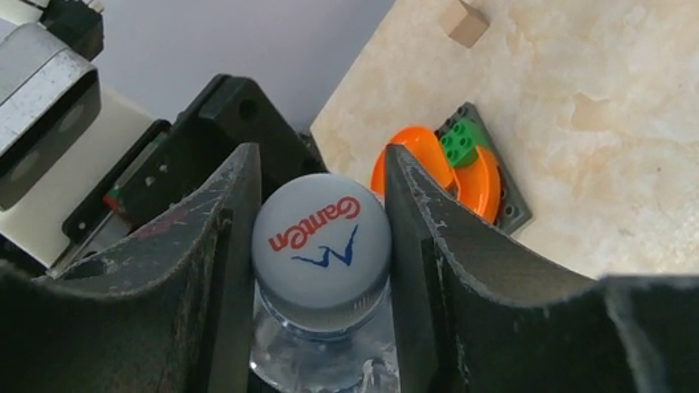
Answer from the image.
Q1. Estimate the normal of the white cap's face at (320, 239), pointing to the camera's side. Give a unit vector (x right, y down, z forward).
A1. [0.09, -0.35, -0.93]

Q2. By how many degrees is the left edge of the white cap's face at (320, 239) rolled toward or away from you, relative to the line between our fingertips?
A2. Toward me by 4°

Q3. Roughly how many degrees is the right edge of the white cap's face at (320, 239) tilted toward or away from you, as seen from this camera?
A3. Away from me by 3°

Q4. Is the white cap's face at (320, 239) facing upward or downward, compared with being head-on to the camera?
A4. Upward

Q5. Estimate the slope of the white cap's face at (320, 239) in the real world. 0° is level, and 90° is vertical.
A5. 57°

